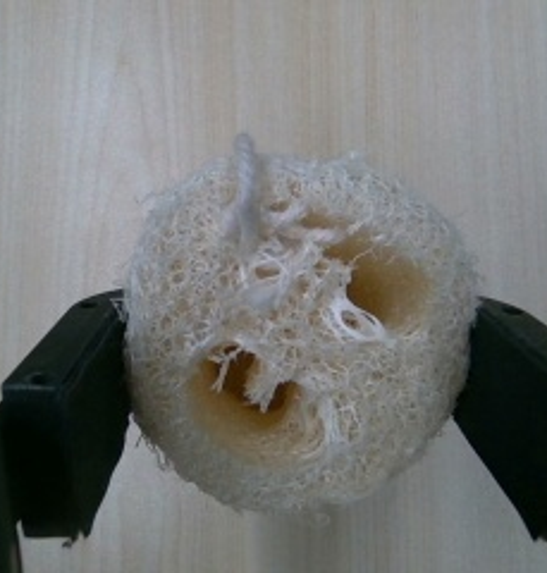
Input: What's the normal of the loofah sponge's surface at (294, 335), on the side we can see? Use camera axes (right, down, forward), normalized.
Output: (0.10, 0.13, -0.99)
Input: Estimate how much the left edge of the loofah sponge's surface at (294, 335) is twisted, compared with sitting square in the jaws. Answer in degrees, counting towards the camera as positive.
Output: 2
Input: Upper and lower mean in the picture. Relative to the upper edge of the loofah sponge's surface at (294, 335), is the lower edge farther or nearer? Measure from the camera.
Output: Farther.
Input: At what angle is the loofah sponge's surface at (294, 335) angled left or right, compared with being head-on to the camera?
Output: 8° right.
